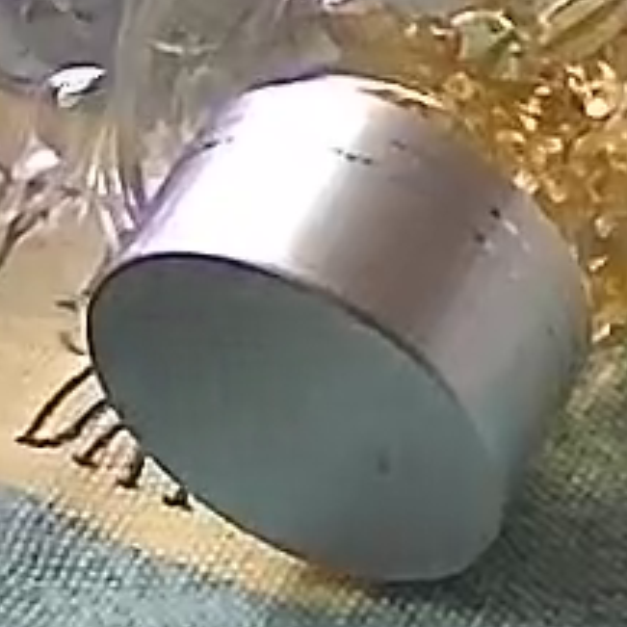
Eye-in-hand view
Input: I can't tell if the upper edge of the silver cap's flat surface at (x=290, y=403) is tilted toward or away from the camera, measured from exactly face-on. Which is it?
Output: toward
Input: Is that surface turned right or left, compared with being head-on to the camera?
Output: left
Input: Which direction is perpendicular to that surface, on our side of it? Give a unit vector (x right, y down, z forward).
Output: (-0.46, 0.65, -0.60)
